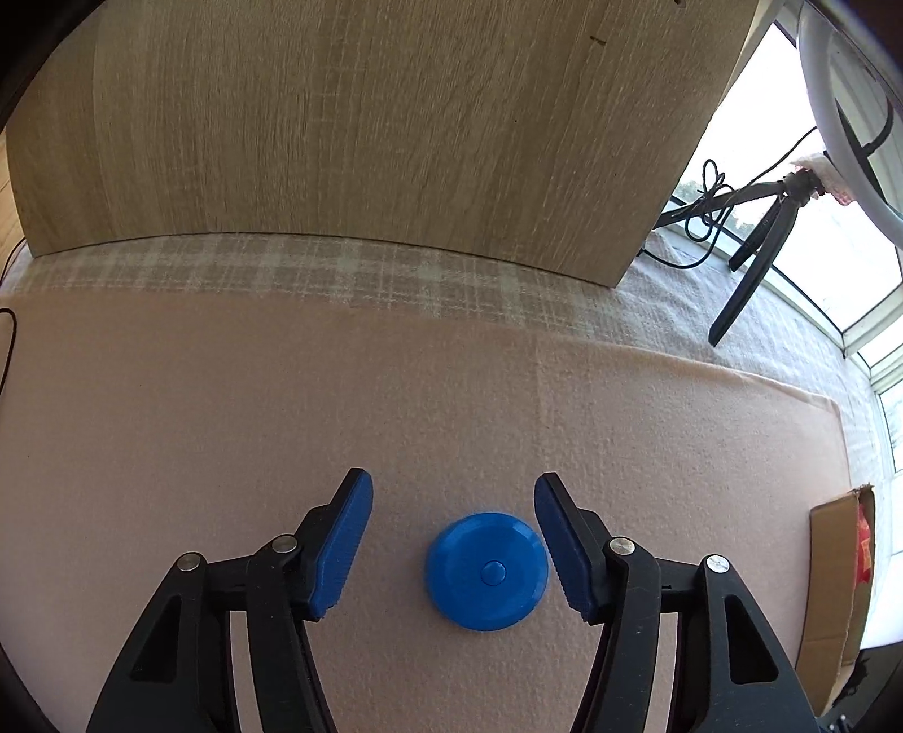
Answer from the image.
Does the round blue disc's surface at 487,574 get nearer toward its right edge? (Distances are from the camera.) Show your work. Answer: Normal (right, down, forward): x=0.23, y=-0.46, z=-0.86
Result: no
